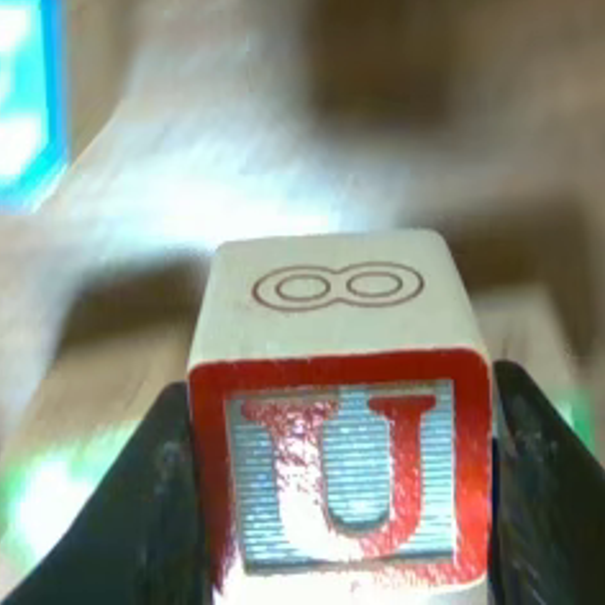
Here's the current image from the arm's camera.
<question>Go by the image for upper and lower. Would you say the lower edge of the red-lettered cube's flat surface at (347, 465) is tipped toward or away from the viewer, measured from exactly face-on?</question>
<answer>Away from the viewer.</answer>
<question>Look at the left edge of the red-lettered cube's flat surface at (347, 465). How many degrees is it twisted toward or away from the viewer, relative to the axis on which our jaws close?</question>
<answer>2 deg toward the viewer.</answer>
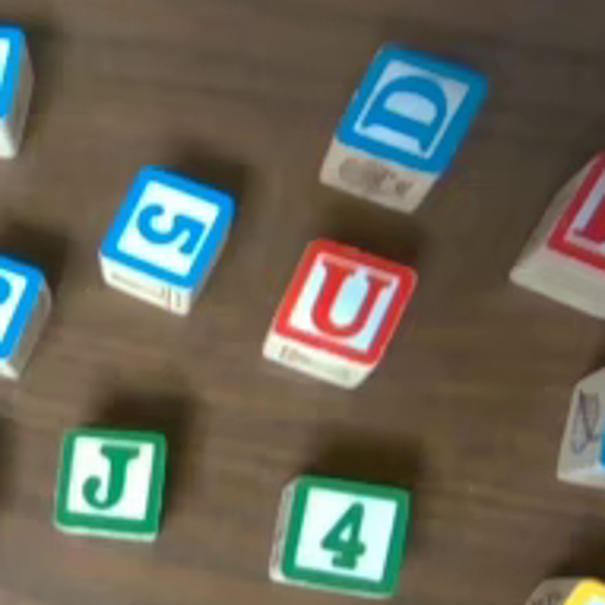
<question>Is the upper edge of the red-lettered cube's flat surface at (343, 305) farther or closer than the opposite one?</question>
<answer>Farther.</answer>
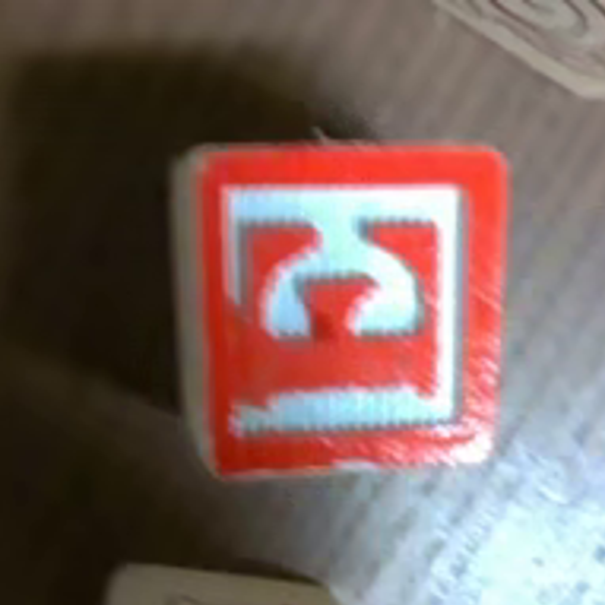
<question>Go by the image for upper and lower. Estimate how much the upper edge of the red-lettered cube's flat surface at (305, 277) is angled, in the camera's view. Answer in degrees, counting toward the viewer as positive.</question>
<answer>1</answer>
